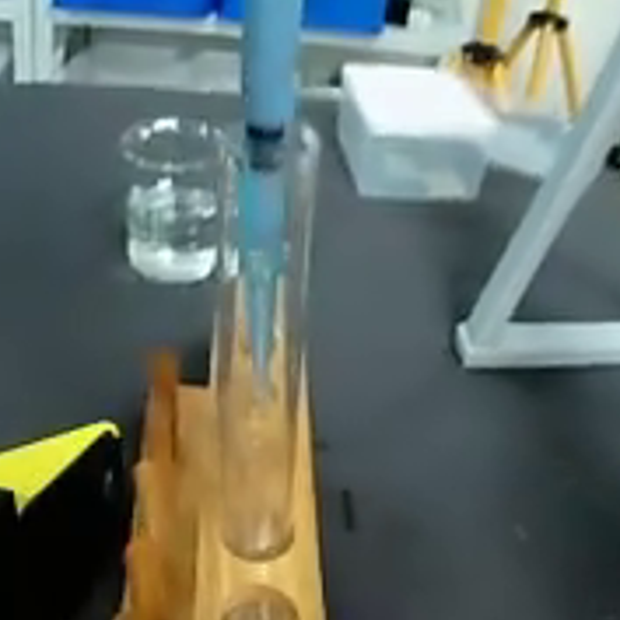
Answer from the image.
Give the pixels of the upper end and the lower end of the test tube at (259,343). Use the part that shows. (278,124) and (249,561)
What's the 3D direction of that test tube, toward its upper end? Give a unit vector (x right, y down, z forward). (0.10, -0.81, -0.58)
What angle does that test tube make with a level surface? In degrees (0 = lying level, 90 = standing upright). 88 degrees
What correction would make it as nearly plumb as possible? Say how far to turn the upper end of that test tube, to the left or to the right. 0 degrees
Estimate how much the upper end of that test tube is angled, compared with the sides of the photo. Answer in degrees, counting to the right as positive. 4
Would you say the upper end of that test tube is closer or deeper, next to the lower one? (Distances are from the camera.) closer
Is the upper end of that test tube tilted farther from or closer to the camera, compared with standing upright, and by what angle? farther by 2 degrees
